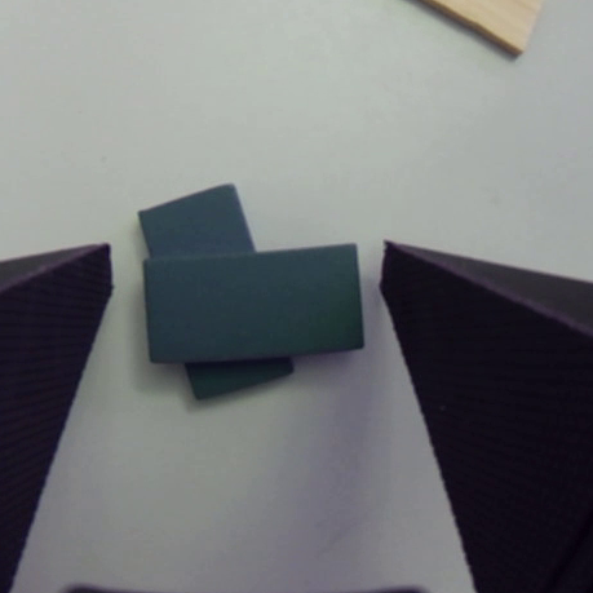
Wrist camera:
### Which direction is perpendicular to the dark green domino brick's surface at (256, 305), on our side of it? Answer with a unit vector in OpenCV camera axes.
x=0.05, y=0.11, z=-0.99

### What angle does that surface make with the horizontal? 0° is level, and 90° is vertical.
2°

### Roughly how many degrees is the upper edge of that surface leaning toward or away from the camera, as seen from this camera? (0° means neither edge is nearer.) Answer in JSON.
{"direction": "toward", "degrees": 7}

